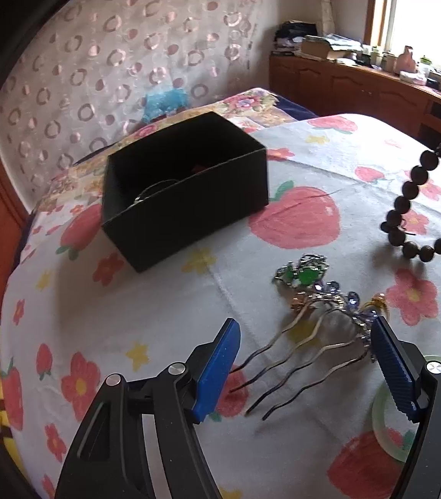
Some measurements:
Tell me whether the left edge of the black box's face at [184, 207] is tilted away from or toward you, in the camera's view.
toward me
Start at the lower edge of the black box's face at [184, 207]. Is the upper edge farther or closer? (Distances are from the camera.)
closer
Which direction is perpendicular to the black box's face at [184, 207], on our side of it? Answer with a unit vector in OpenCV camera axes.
[0.41, 0.65, -0.64]
